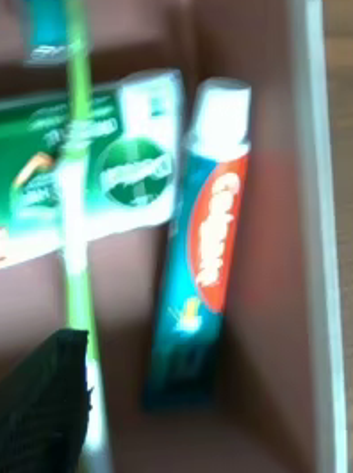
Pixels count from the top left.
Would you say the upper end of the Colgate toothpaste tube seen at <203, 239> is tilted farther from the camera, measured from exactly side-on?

no

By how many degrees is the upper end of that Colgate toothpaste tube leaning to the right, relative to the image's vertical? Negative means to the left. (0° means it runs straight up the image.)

9

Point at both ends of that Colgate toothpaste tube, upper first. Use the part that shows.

<229, 79> and <174, 412>

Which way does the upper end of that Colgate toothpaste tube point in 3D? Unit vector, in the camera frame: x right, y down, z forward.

x=0.12, y=-0.84, z=-0.53

